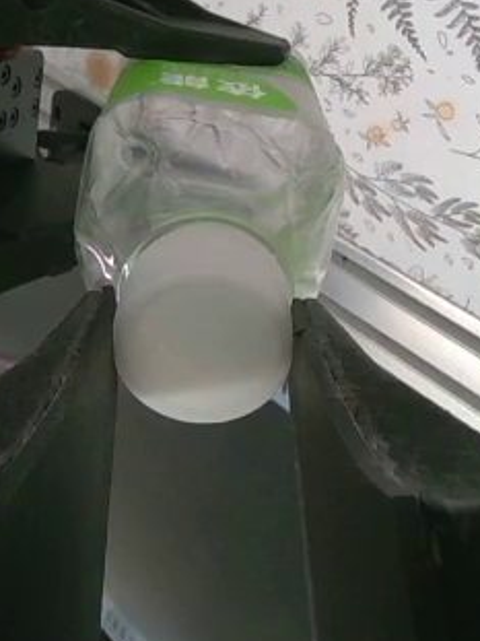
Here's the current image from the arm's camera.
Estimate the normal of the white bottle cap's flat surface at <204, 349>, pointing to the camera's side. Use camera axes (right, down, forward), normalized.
x=0.04, y=0.46, z=-0.89
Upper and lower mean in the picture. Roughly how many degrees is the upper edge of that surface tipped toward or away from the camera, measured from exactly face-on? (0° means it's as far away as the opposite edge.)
toward by 30°
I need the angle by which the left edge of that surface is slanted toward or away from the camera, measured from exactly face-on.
0°
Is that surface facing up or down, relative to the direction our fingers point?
up
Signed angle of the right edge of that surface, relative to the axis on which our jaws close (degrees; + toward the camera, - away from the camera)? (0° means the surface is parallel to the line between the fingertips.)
-1
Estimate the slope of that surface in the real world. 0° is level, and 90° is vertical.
46°
